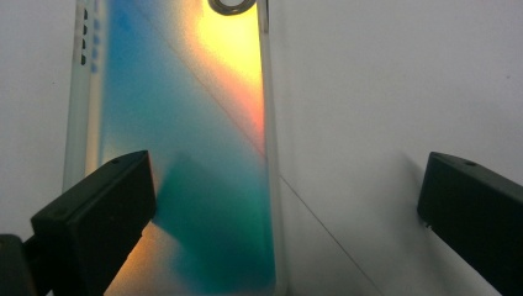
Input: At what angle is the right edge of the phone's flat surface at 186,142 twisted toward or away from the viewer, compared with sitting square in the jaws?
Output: Toward by 2°
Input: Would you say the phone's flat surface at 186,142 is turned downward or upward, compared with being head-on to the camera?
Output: Up
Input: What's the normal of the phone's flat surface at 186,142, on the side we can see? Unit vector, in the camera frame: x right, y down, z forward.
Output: x=-0.03, y=-0.18, z=-0.98
